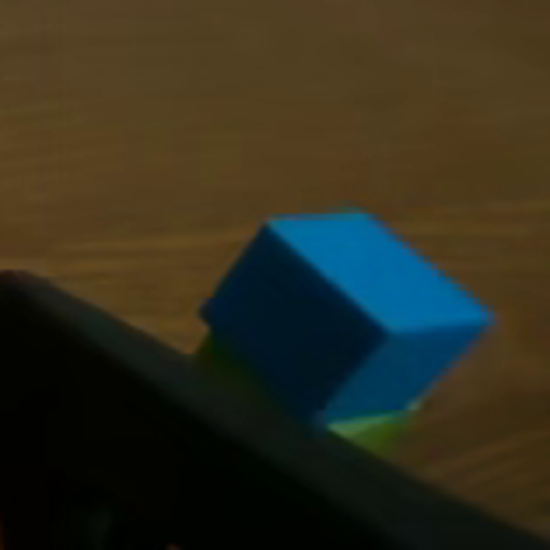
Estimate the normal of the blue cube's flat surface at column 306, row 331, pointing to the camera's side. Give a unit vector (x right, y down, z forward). x=-0.59, y=0.20, z=-0.79
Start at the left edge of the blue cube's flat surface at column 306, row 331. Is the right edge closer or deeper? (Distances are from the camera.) closer
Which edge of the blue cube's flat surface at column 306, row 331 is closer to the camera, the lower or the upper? upper
